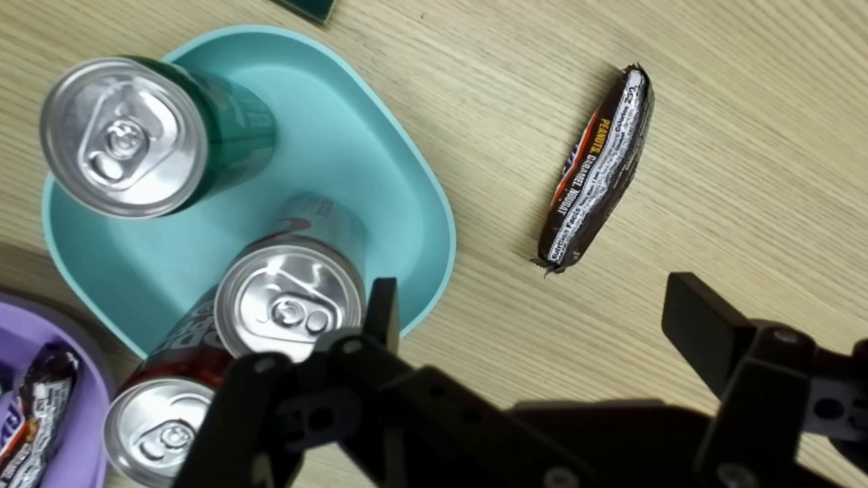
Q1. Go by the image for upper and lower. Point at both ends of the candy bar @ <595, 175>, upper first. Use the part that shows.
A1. <647, 67> and <547, 271>

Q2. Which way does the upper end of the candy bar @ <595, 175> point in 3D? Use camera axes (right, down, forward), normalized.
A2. x=0.39, y=-0.90, z=-0.21

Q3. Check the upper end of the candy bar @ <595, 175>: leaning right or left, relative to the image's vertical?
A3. Right

